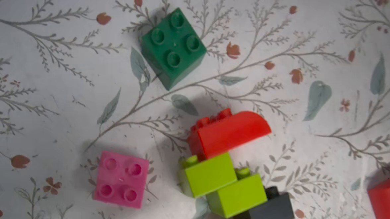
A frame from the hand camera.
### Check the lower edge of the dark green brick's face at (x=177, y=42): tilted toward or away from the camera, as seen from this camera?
toward

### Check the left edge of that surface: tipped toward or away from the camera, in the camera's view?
toward

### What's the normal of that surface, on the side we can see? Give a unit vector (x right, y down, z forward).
[0.24, -0.29, -0.93]

